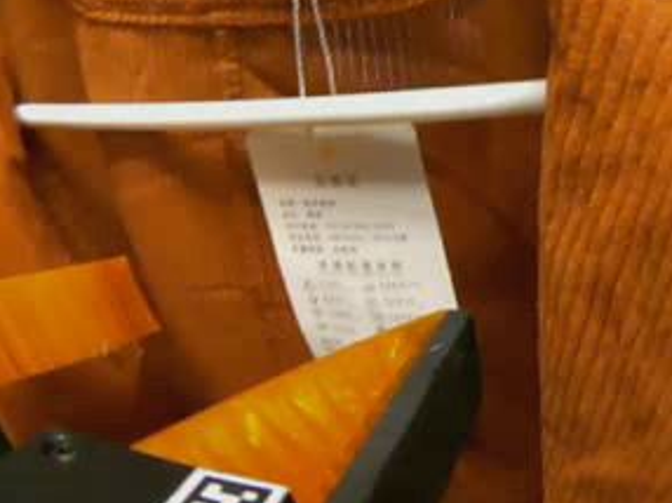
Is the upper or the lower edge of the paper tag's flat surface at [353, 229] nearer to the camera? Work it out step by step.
Normal (right, down, forward): (-0.44, 0.39, -0.81)
Result: The upper edge.
